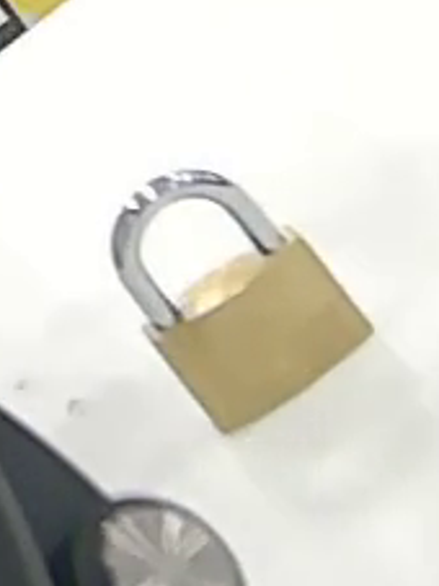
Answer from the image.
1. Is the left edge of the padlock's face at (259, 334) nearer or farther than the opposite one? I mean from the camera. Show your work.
Normal (right, down, forward): (0.31, 0.30, -0.90)
Result: nearer
